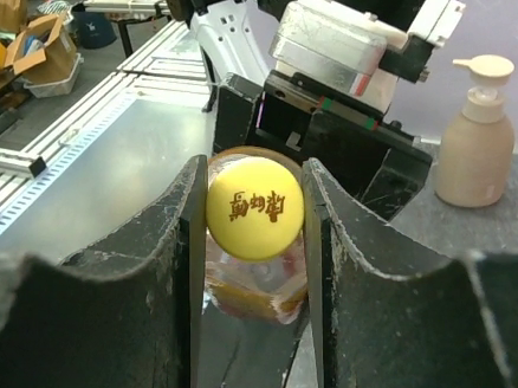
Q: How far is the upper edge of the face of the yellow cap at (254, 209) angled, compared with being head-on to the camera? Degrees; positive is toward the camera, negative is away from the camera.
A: 4
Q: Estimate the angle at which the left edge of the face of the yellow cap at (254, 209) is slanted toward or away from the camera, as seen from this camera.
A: 0°
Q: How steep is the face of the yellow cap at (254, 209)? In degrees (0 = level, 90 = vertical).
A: 47°
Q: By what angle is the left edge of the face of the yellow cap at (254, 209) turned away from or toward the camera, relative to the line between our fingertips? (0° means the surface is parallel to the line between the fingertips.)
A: 1° toward
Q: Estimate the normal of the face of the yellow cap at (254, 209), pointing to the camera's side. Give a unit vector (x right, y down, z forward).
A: x=0.01, y=0.03, z=-1.00
